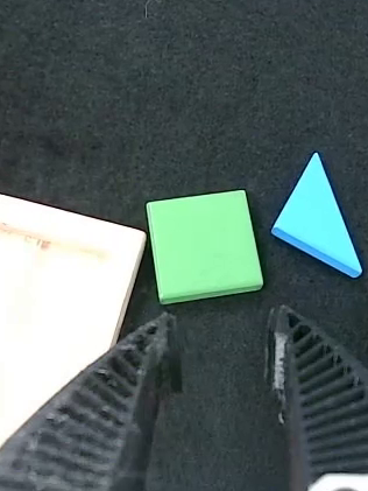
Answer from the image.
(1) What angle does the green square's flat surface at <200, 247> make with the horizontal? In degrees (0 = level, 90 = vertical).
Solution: 1°
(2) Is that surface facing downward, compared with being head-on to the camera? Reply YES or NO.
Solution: NO
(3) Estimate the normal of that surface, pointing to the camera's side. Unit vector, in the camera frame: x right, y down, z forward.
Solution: [-0.01, -0.33, -0.94]
